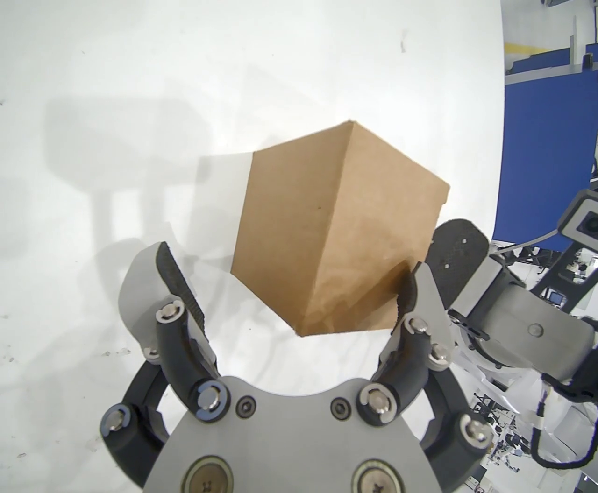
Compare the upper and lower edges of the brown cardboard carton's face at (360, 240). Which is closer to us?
upper
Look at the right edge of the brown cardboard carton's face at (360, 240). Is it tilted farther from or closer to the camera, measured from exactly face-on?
farther
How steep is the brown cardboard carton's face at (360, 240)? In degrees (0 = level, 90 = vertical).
5°
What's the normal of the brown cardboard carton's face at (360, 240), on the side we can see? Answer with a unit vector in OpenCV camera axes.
(0.50, 0.24, -0.83)
